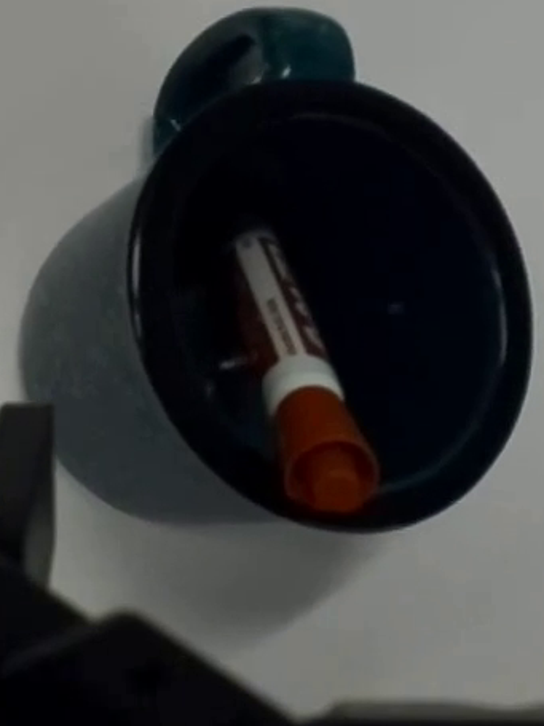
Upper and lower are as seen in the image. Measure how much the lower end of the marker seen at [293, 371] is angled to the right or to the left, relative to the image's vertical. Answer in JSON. {"direction": "right", "degrees": 18}
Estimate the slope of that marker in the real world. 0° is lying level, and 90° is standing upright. 43°
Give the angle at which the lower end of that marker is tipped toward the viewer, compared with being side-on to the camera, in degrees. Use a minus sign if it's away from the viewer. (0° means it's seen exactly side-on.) 53
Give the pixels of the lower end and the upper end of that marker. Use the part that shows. [340, 516] and [247, 229]
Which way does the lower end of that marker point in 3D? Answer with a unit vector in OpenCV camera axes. [0.17, 0.58, -0.79]
